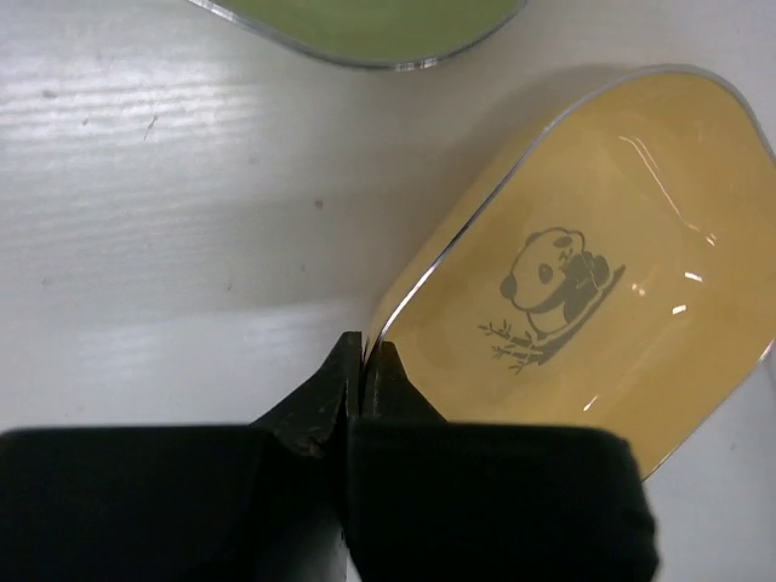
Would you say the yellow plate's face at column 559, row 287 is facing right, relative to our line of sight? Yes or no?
yes
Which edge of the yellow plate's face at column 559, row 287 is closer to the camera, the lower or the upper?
upper
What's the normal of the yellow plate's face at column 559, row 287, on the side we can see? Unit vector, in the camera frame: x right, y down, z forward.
(0.23, 0.39, -0.89)
